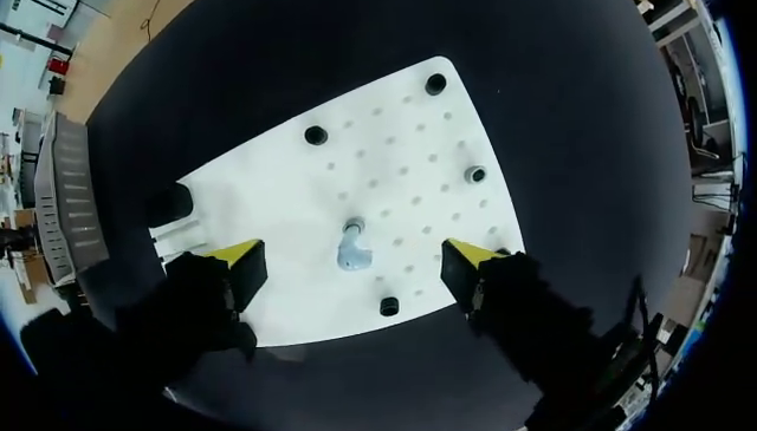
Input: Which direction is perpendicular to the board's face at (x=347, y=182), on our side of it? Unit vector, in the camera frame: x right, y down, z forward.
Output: (-0.04, 0.18, -0.98)
